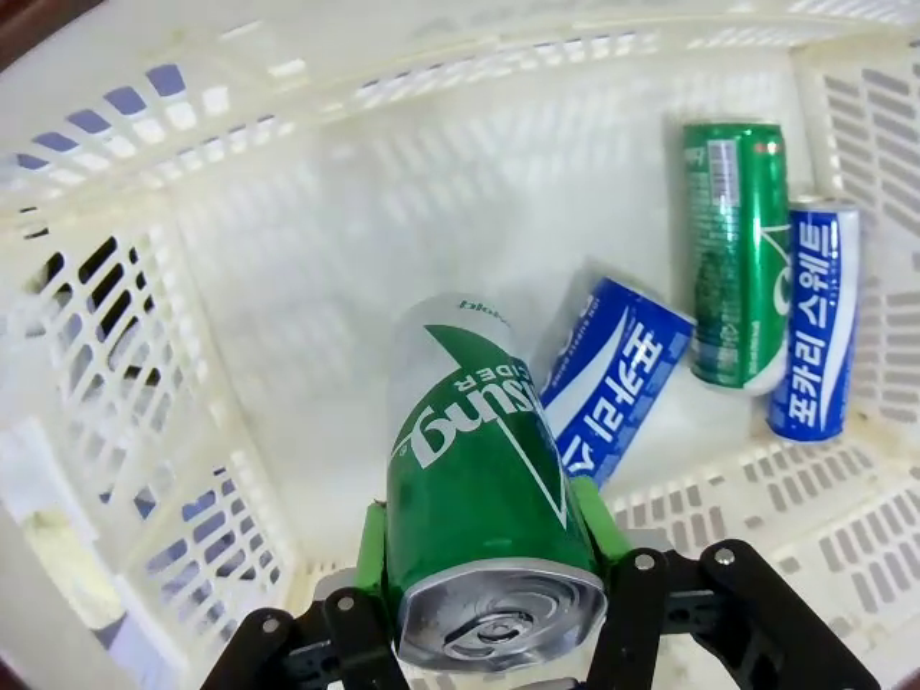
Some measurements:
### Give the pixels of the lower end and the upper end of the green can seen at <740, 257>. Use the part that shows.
<735, 394> and <732, 120>

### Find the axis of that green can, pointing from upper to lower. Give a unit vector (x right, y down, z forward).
(0.13, 0.95, 0.29)

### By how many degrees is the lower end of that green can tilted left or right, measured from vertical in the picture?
1 degree right

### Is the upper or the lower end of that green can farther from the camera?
the lower end

